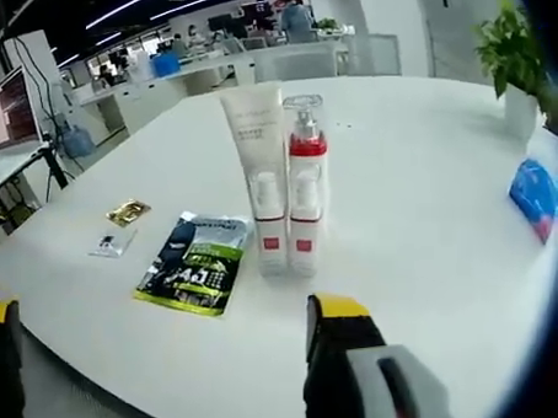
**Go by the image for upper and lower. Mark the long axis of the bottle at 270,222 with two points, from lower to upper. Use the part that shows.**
273,273 and 263,172

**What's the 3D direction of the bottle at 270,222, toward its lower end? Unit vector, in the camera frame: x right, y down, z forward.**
x=0.09, y=0.85, z=0.53

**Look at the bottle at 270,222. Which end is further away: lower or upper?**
lower

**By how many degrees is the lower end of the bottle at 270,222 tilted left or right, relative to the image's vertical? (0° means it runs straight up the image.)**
right by 6 degrees

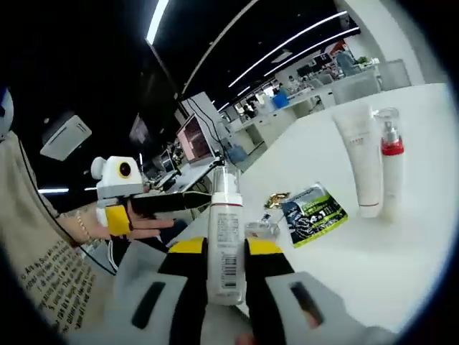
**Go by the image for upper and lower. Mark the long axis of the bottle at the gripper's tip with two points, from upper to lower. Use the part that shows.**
224,166 and 227,305

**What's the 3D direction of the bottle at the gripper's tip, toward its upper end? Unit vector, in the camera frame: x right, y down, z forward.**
x=-0.03, y=-0.83, z=0.56

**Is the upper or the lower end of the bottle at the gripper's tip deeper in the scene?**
upper

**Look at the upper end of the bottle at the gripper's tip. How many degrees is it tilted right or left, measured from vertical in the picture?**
left by 1 degree

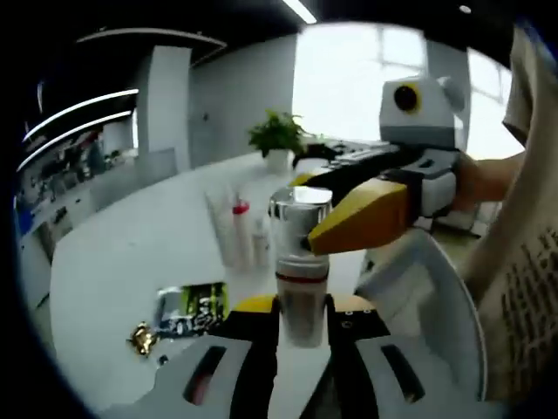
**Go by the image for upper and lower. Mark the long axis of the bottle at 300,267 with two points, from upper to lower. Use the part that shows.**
294,187 and 305,347

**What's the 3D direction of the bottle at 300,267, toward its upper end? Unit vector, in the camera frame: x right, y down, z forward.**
x=-0.09, y=-0.96, z=-0.26

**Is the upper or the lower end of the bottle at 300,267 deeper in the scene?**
lower

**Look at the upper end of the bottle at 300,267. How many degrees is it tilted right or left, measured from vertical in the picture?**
left by 4 degrees

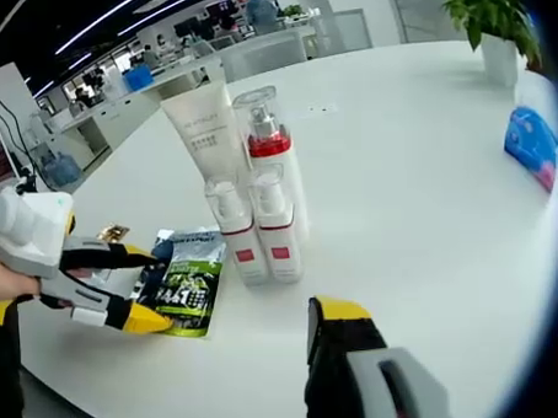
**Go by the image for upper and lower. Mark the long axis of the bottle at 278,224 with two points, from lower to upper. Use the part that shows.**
288,283 and 263,166

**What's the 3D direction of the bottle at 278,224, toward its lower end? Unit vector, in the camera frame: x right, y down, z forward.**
x=0.19, y=0.83, z=0.53

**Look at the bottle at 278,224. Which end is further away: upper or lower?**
lower

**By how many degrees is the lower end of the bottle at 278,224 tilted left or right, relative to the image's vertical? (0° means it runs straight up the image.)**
right by 12 degrees

